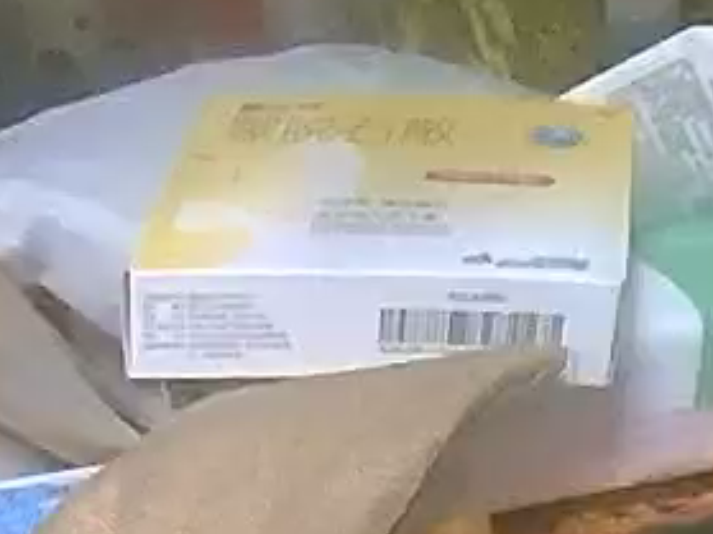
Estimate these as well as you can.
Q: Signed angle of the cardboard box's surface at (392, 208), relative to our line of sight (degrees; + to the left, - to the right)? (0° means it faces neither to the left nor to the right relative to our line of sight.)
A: -4
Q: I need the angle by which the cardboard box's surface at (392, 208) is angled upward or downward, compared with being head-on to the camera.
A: 63° up
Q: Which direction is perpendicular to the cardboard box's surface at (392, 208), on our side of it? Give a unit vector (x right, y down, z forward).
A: x=0.02, y=-0.88, z=-0.48
